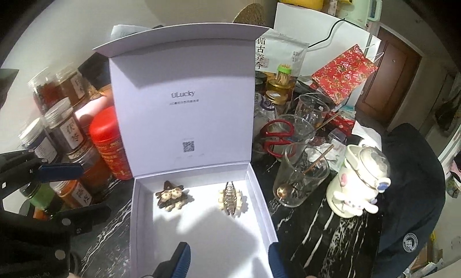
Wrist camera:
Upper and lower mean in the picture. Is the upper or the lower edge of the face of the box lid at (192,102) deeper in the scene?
Lower.

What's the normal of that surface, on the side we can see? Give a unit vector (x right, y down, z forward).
x=0.21, y=0.34, z=-0.91

